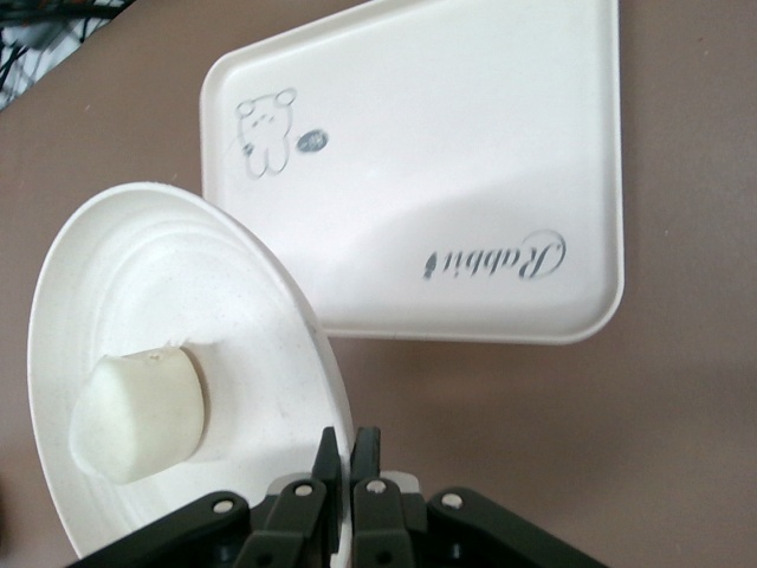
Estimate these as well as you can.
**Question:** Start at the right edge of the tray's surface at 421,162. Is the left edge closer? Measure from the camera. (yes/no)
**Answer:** no

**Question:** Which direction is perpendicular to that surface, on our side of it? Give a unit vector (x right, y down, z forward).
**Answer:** x=-0.48, y=0.02, z=-0.88

